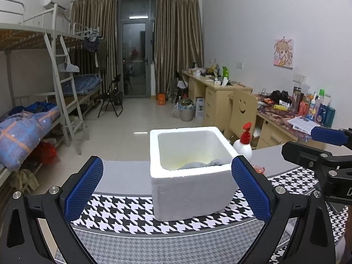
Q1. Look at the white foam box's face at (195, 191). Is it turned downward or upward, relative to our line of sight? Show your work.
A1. Normal (right, down, forward): [0.16, 0.49, -0.86]
Result: down

